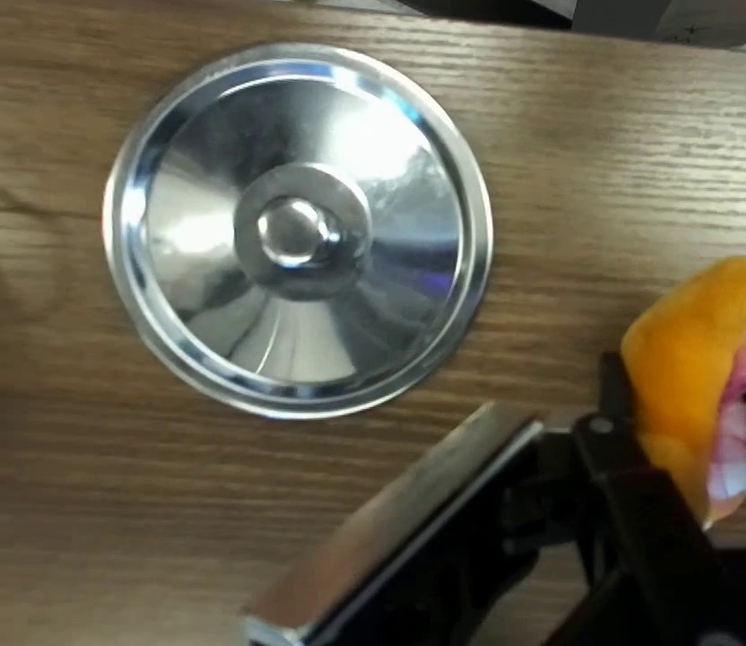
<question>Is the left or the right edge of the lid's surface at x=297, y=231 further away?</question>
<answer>The left edge</answer>
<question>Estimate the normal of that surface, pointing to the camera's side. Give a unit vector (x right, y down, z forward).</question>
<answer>[-0.20, 0.04, -0.98]</answer>
